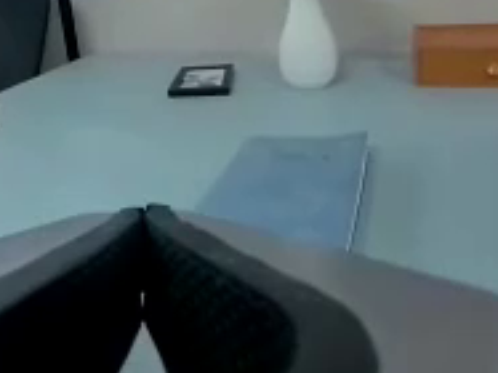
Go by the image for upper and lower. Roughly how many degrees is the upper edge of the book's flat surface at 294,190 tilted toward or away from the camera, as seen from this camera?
away by 55 degrees
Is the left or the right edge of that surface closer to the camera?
right
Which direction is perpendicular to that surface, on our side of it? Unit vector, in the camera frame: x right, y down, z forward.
x=-0.14, y=-0.83, z=-0.55
